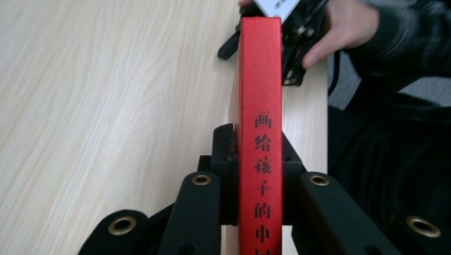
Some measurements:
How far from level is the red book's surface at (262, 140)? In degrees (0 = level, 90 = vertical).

16 degrees

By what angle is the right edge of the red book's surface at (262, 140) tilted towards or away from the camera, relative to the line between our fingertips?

Away by 1 degree

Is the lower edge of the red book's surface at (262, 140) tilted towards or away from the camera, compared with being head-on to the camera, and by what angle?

Towards by 2 degrees

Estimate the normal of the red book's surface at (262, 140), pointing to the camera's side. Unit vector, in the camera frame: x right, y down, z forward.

[0.02, -0.10, -1.00]

